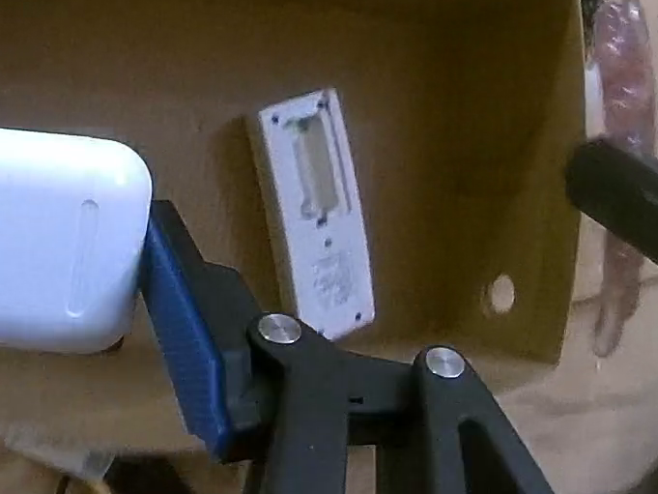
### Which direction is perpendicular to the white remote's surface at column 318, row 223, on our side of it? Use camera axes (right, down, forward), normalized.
(0.53, 0.11, -0.84)

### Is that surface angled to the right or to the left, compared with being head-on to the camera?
to the right

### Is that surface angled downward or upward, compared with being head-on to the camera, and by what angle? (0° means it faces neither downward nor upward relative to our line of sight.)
5° downward

